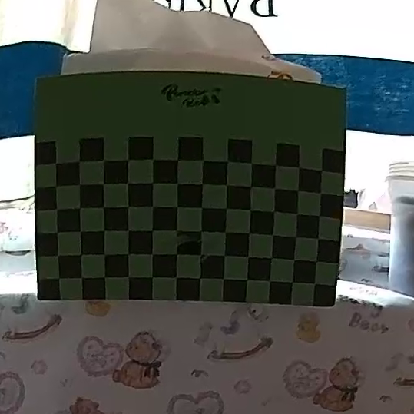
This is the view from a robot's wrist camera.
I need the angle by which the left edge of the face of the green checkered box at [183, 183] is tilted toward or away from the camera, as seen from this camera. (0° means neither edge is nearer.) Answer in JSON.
{"direction": "toward", "degrees": 1}

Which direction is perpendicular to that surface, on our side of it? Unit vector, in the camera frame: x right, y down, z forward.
x=0.07, y=0.02, z=-1.00

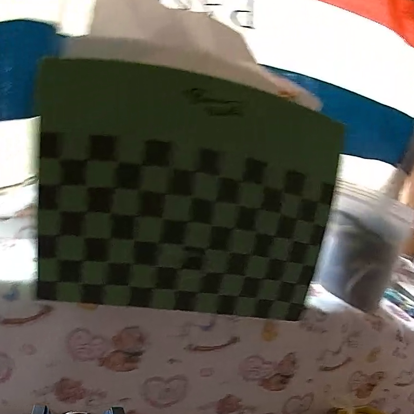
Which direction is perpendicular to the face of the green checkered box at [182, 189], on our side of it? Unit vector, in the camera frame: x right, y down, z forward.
x=0.30, y=0.20, z=-0.93

